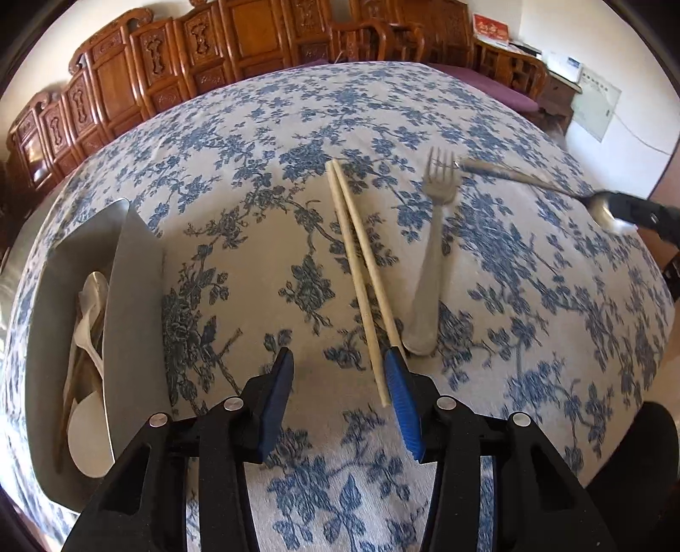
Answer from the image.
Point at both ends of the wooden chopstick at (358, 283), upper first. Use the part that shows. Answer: (328, 161) and (386, 406)
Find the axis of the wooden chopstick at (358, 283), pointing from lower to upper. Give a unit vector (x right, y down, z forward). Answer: x=-0.17, y=-0.84, z=0.52
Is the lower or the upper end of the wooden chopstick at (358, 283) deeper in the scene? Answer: upper
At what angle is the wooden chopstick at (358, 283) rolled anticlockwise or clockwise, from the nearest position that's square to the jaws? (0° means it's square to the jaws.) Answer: 13° anticlockwise
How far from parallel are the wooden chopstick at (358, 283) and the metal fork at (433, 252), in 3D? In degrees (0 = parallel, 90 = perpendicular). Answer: 28°
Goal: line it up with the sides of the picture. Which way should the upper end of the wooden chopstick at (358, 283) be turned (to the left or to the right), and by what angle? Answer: turn it 13° right
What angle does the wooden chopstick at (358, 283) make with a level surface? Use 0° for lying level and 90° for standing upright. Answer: 1°
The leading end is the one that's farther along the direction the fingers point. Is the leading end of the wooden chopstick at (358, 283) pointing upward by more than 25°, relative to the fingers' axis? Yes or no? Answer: yes
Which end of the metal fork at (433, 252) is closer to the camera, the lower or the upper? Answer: lower
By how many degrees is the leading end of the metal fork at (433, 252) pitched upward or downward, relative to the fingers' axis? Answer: 46° up
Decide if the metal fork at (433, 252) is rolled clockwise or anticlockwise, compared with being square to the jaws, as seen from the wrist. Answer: clockwise
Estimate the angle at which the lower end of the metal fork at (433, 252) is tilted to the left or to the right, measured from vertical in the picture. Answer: 8° left
